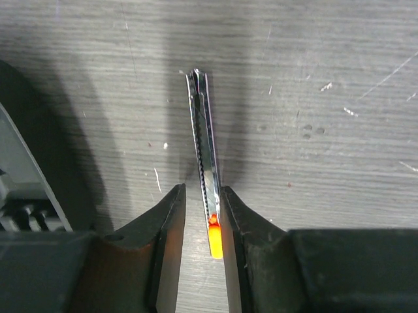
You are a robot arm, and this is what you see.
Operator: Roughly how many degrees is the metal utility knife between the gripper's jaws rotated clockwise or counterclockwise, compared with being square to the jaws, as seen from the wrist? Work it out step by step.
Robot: Ends: upper <196, 69>; lower <216, 258>
Axis, lower to upper (right, down, forward): x=-0.09, y=-0.88, z=-0.46
Fingers: x=-0.01, y=-0.76, z=0.65
Result: Counterclockwise by 6 deg
